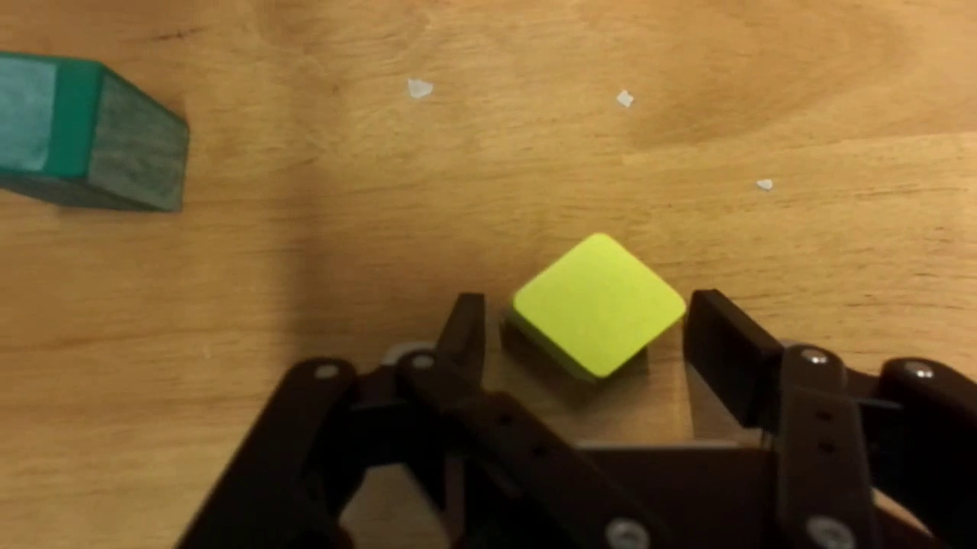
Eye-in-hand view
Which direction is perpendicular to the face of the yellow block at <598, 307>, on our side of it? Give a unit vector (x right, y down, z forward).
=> (0.01, -0.18, -0.98)
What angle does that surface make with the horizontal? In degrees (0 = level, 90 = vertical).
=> 4 degrees
